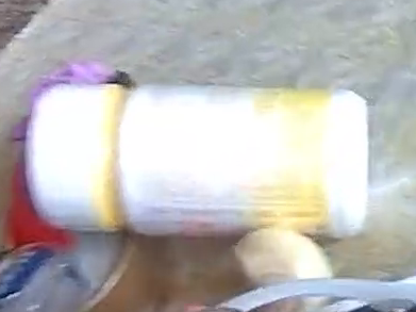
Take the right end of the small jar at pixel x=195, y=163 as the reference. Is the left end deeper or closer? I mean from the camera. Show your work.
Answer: Ends: left x=26, y=165; right x=368, y=158
Axis, right to left (right, down, forward): [-0.97, 0.03, 0.25]
Result: deeper
